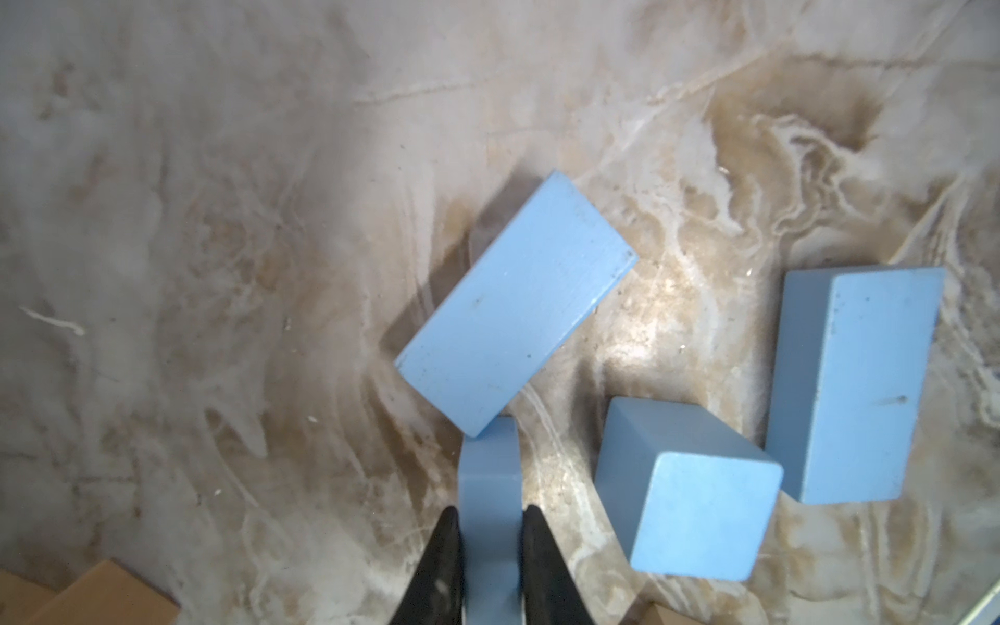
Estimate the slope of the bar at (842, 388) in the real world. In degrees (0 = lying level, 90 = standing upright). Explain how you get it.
Ends: upper (859, 267); lower (825, 511)
Axis, lower to upper (right, down, forward): (-0.06, -0.98, -0.18)
Up: (0.03, 0.18, -0.98)
Result: 0°
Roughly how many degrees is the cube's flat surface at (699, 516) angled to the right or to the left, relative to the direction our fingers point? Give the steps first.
Normal (right, down, forward): (0.03, 0.17, -0.98)
Fingers: (-0.01, -0.43, 0.90)
Result: 1° right
